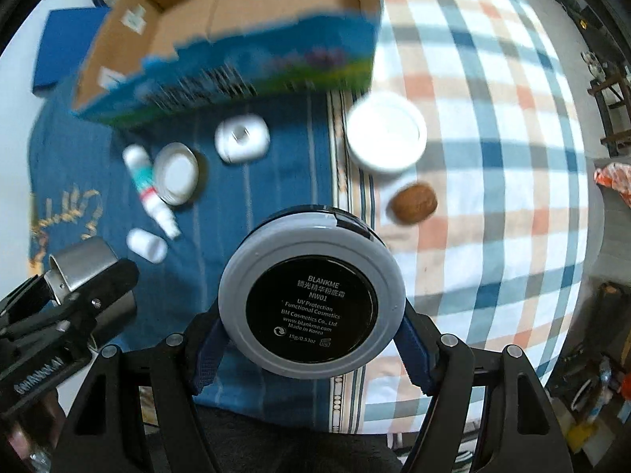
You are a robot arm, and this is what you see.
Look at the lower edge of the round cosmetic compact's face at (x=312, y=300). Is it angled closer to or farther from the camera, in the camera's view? farther from the camera
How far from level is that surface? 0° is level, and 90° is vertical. 10 degrees
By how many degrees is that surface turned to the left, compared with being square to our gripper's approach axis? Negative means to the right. 3
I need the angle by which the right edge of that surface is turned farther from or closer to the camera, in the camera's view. 2 degrees closer to the camera
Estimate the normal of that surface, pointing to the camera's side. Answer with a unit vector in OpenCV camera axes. x=-0.02, y=0.20, z=-0.98
